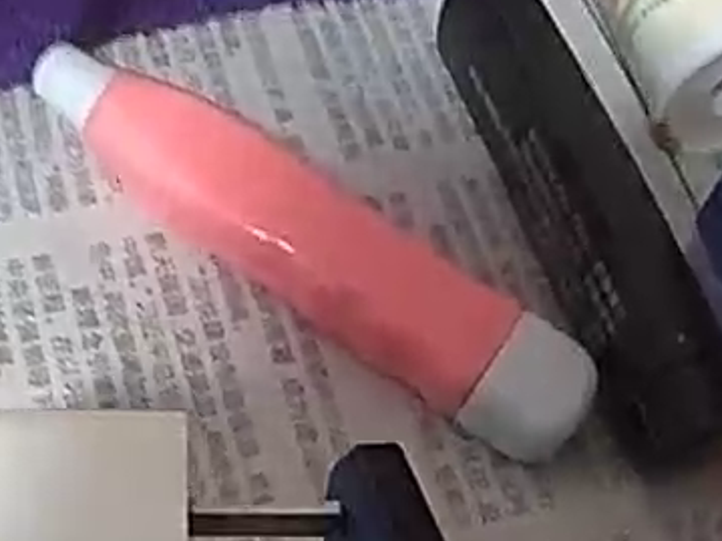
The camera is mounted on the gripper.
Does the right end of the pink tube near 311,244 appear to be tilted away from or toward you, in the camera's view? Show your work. Ends: right 578,432; left 42,57
Axis, left to right (right, down, forward): x=0.81, y=0.57, z=-0.14
Result: Toward me
